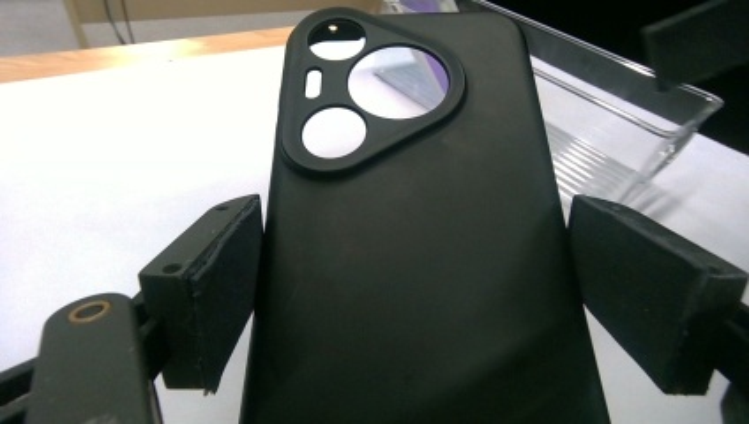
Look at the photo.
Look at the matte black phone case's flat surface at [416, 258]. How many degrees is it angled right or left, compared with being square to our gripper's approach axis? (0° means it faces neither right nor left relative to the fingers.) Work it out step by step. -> Normal (right, down, forward): [-0.02, -0.42, -0.91]
Fingers: [0.00, -0.30, 0.95]
Result: Left by 1 deg
